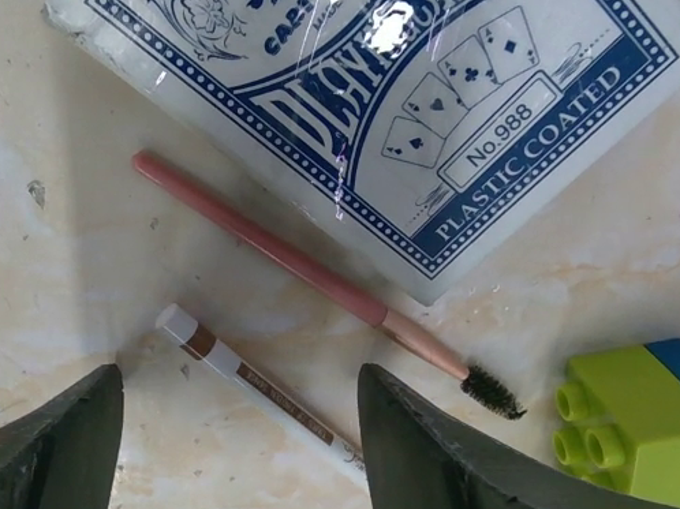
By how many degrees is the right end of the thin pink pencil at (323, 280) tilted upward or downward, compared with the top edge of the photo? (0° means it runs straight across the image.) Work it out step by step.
Ends: right (524, 411); left (133, 157)
Result: 33 degrees downward
